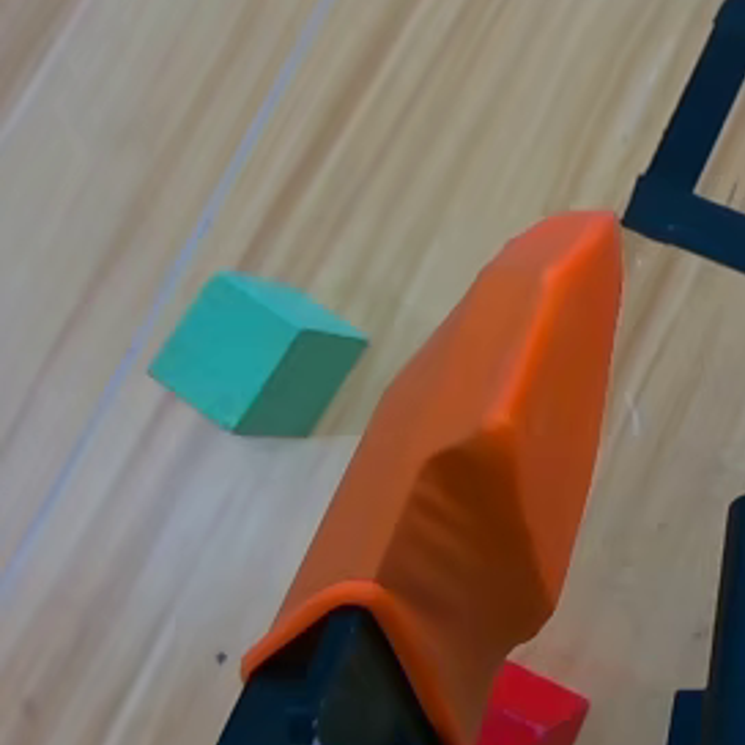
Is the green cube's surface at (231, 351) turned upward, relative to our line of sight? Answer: yes
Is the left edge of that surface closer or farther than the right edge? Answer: farther
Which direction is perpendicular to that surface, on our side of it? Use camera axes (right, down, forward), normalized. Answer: [-0.51, -0.09, -0.85]
